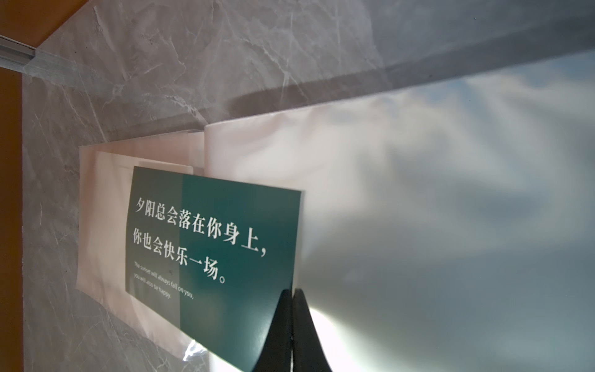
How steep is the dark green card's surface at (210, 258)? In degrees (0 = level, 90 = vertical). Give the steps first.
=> Normal (right, down, forward): x=-0.44, y=-0.01, z=-0.90
Up: x=-0.43, y=0.02, z=-0.90
Result: 2°
